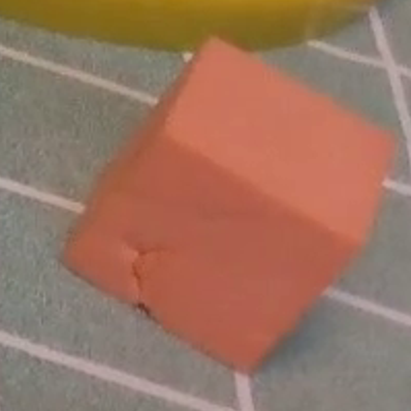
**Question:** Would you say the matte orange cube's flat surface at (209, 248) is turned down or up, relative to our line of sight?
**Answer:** Down

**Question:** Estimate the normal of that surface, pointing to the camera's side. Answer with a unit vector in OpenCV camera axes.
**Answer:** [-0.22, 0.53, -0.82]

